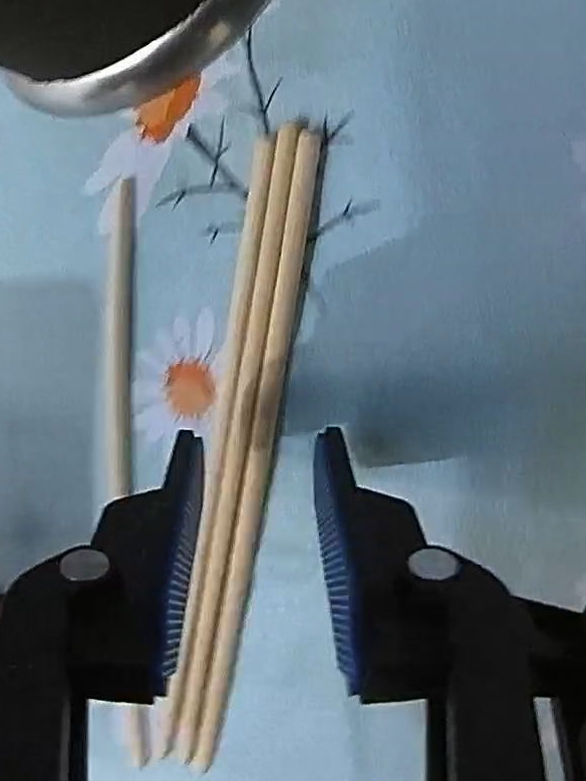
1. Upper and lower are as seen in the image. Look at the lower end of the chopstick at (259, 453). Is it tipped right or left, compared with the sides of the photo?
left
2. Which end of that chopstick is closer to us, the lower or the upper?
the upper end
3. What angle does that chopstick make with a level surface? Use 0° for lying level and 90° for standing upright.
0°
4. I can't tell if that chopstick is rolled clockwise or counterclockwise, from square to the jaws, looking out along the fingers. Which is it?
clockwise
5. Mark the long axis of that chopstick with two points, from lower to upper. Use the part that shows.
(202, 769) and (310, 131)
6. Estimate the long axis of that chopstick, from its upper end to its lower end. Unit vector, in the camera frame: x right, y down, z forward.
(-0.16, 0.96, 0.24)
